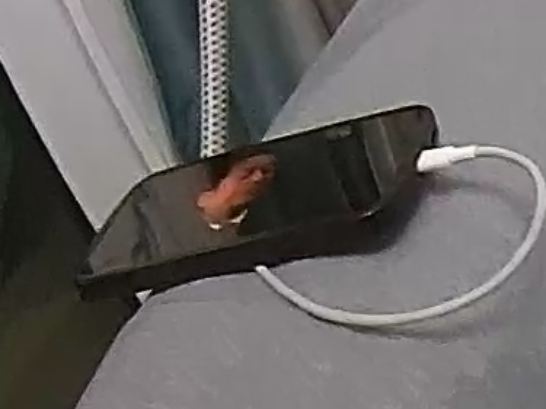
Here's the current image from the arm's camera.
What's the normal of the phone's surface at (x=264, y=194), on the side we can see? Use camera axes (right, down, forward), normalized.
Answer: x=-0.43, y=-0.78, z=-0.45
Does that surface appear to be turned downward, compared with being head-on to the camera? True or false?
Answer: false
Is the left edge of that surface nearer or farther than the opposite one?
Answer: farther
